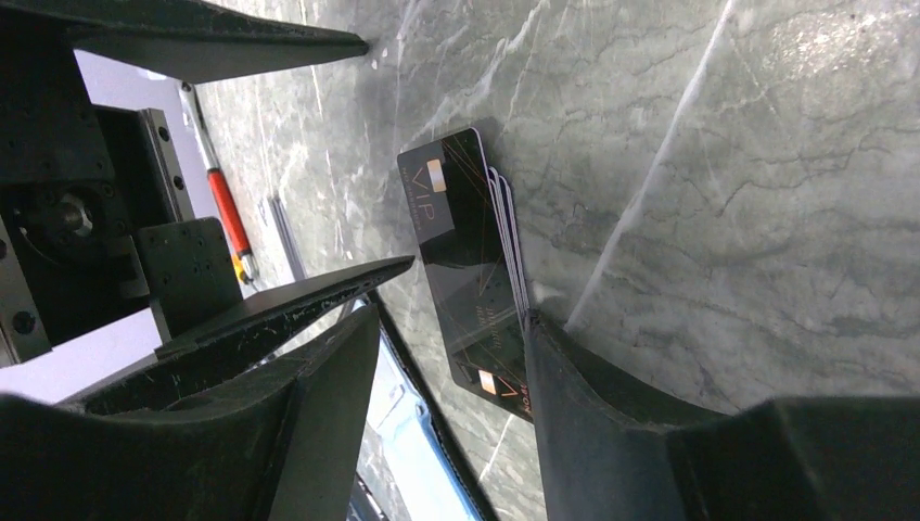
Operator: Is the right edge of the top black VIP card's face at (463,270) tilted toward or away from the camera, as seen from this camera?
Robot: toward
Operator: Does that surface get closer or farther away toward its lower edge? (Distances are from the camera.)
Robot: farther away
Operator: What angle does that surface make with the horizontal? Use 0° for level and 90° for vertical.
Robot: 0 deg
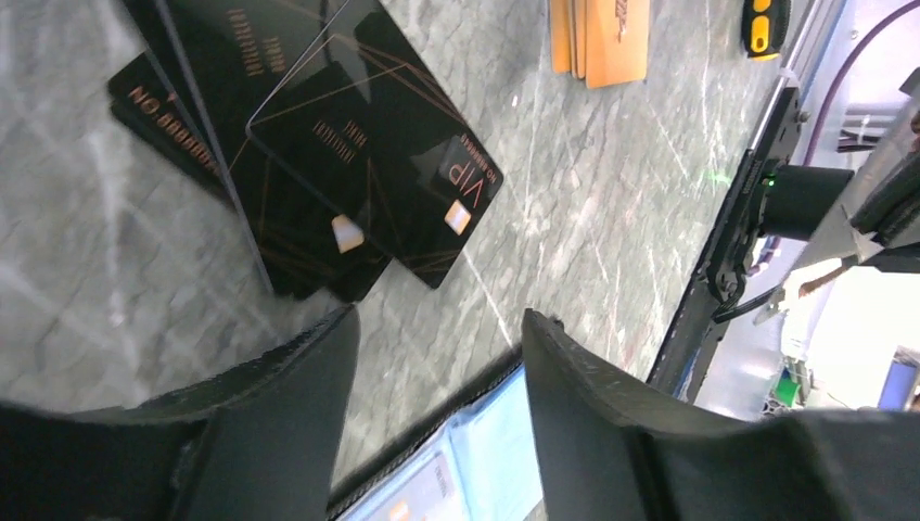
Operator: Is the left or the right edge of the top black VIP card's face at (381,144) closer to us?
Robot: left
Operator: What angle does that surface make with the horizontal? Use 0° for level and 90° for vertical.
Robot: 2 deg
